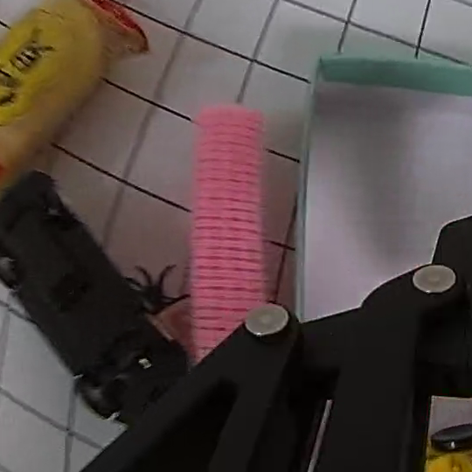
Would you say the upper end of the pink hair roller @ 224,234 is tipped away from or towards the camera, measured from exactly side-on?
away

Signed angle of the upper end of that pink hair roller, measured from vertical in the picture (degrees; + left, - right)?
-2

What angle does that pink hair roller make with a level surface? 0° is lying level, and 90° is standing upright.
1 degree

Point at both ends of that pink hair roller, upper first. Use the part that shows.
235,104 and 226,362

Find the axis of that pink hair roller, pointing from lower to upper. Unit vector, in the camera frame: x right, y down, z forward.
x=0.07, y=-0.98, z=0.18

